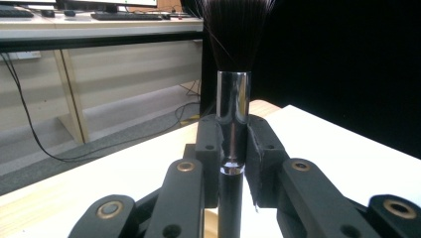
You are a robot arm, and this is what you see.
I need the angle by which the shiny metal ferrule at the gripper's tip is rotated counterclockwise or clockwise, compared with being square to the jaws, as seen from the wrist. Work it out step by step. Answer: Ends: upper (234, 71); lower (234, 174)
Axis, lower to upper (right, down, forward): x=-0.01, y=-0.99, z=-0.14
Fingers: x=0.00, y=-0.30, z=0.95
Result: Counterclockwise by 1°
